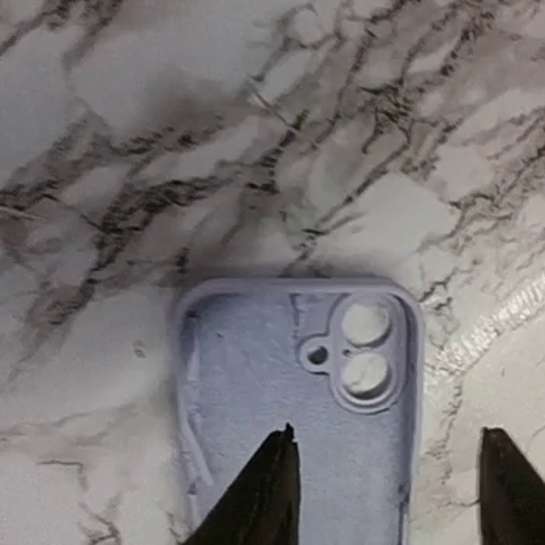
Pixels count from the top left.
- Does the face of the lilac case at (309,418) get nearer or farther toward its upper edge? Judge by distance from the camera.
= Nearer
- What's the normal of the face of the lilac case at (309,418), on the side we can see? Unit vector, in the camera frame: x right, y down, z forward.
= (0.05, 0.20, -0.98)
